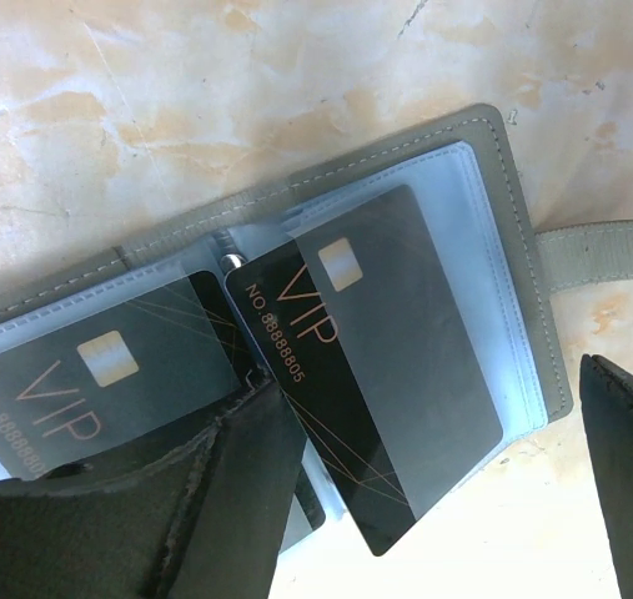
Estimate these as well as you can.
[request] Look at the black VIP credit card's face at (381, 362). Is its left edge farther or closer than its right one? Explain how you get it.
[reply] Normal (right, down, forward): (0.40, 0.10, -0.91)
Result: closer
